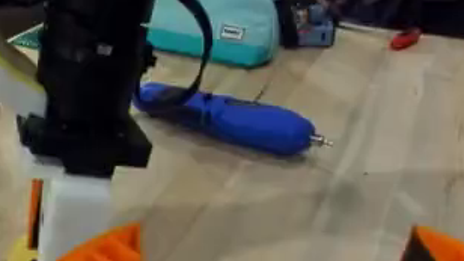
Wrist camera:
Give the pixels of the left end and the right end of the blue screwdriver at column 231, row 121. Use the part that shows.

column 135, row 100 and column 331, row 142

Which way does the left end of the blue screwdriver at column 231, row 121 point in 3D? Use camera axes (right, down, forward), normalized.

[-0.88, -0.21, 0.42]

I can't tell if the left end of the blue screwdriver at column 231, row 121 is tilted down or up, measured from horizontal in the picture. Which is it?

up

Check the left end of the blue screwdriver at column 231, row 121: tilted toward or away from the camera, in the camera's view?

away

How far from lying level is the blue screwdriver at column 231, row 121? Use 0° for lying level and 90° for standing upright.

4°

